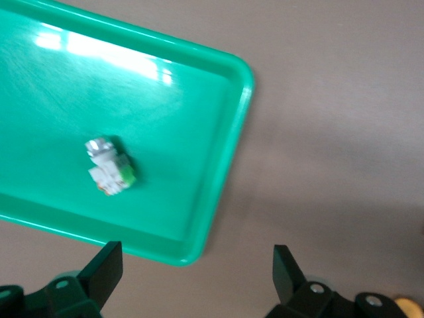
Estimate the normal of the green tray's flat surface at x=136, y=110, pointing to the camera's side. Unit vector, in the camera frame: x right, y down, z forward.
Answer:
[-0.03, 0.25, -0.97]
